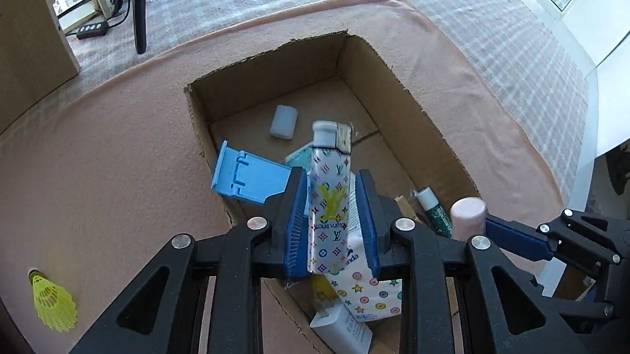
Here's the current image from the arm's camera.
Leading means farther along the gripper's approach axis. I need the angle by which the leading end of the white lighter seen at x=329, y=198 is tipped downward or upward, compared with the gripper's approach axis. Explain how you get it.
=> Ends: upper x=331, y=120; lower x=326, y=275
Axis, lower to upper (right, down, forward): [0.03, -1.00, -0.09]
Fingers: [0.05, -0.51, 0.86]
Result: 64° upward.
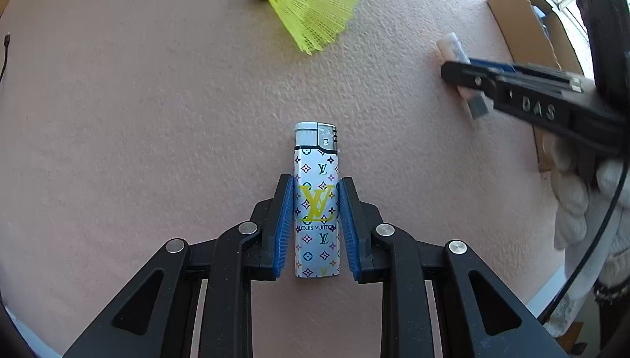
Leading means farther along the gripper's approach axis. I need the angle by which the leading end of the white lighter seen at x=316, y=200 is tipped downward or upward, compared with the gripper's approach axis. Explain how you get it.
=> Ends: upper x=316, y=122; lower x=317, y=277
Axis, lower to upper (right, down, forward): [-0.01, -1.00, 0.04]
Fingers: [0.00, -0.49, 0.87]
Result: 58° upward.
